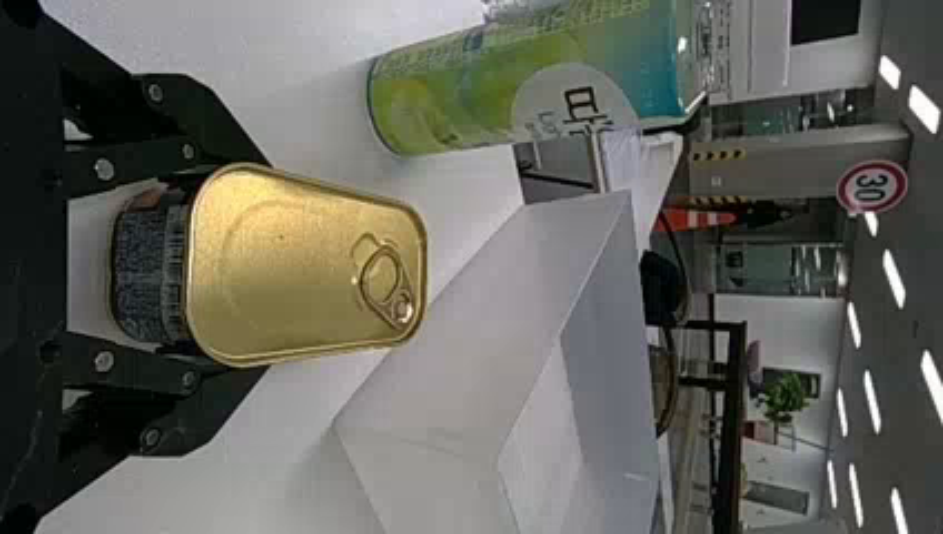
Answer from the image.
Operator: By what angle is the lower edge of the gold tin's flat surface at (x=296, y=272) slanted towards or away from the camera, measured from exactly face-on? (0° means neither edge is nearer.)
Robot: 1° towards the camera
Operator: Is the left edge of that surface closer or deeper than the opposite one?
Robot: Closer
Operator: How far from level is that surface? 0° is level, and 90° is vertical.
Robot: 4°
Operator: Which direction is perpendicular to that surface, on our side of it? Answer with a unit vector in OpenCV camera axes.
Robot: [0.82, -0.02, -0.57]
